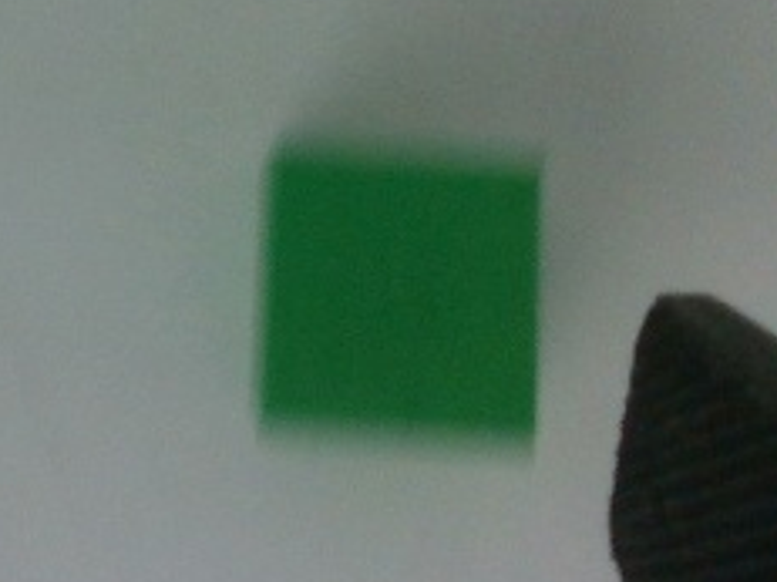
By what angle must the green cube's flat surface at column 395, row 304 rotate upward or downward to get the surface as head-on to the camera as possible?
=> turn it 3° up
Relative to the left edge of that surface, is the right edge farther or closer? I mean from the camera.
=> farther
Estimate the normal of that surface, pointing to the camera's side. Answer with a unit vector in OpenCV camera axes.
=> [0.15, 0.04, -0.99]
